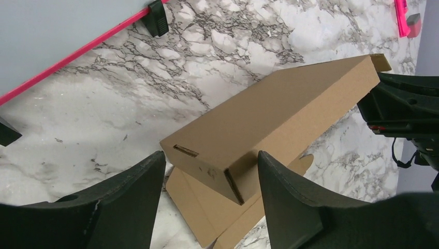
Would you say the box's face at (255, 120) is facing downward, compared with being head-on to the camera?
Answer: nope
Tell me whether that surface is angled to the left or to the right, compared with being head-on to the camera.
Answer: to the left
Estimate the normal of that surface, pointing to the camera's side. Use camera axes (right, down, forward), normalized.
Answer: (-0.40, -0.86, -0.33)
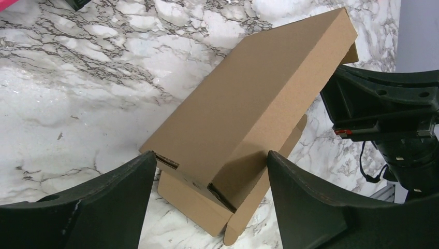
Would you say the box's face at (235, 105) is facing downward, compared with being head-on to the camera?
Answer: nope
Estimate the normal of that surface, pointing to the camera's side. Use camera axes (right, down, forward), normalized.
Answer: (-0.54, -0.68, -0.49)
